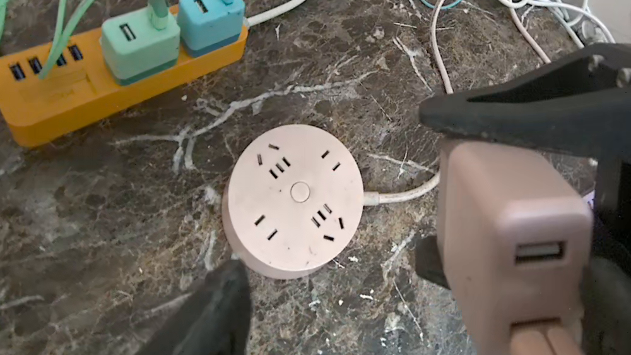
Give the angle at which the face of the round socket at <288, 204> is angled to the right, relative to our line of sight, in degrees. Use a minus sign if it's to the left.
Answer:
14
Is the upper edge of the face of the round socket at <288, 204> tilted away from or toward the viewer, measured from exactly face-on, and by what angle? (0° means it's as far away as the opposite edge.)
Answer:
16 deg away from the viewer
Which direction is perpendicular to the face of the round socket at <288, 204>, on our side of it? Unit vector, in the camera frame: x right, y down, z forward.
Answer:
[0.28, -0.31, -0.91]
